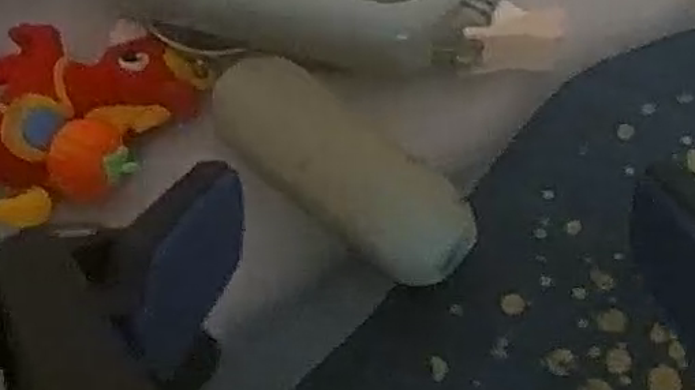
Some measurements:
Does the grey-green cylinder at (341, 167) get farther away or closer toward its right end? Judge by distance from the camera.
Closer.
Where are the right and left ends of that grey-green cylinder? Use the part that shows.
(458, 266) and (227, 66)
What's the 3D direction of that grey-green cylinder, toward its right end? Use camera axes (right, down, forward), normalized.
[0.71, 0.63, -0.31]
